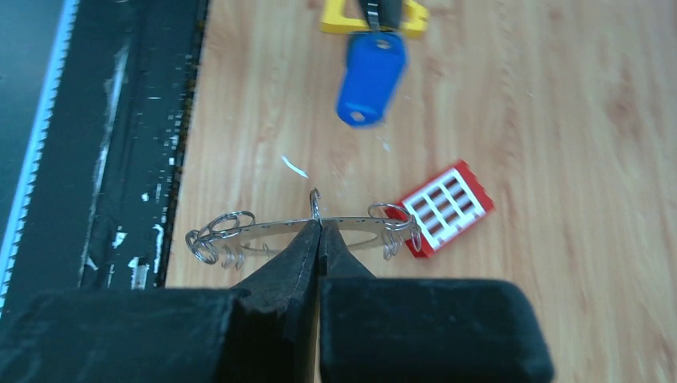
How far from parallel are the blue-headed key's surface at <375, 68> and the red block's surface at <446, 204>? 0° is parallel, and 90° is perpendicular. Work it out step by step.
Normal (right, down, forward): (-0.08, 0.67, -0.74)
Other normal: (0.19, -0.23, -0.96)
Result: 57°
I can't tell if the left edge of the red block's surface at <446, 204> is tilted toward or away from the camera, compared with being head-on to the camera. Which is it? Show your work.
Normal (right, down, forward): (0.19, -0.23, -0.96)
Result: Toward the camera
